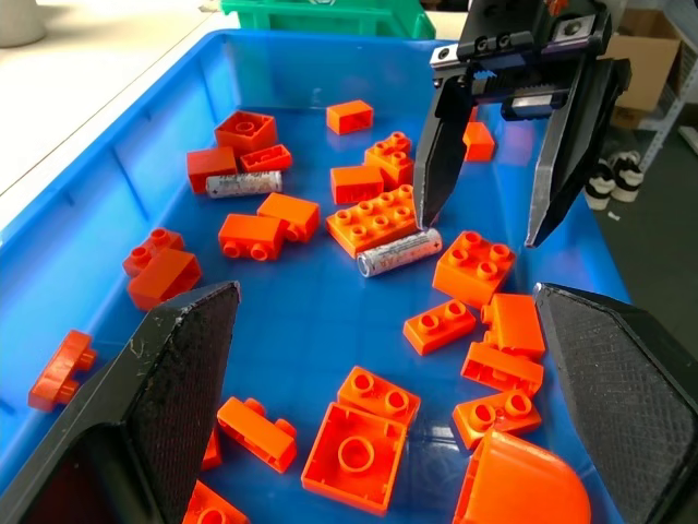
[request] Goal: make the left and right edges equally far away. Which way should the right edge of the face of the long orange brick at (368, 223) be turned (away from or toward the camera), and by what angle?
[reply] Turn it toward the camera by 5°.
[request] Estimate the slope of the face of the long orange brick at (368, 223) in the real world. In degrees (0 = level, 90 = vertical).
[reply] 1°.
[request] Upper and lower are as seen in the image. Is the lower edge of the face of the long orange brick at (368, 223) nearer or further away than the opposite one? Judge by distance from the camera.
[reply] Nearer.
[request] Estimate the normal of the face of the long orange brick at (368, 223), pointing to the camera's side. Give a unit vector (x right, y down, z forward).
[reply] x=0.03, y=-0.70, z=-0.71
